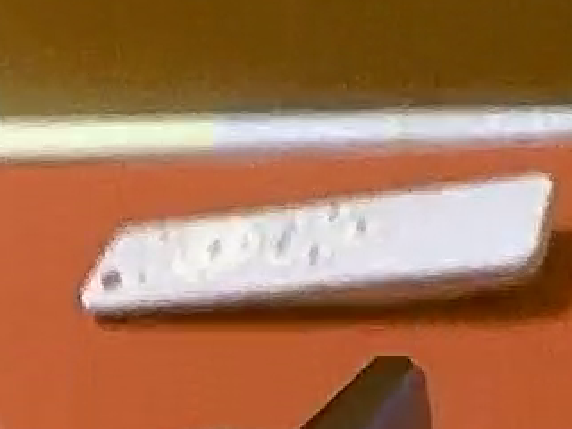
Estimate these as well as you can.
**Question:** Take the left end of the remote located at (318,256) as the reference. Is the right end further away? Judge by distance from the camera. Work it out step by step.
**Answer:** Ends: right (560,229); left (78,279)
Axis, left to right (right, down, forward): x=0.88, y=-0.11, z=-0.46
Result: No

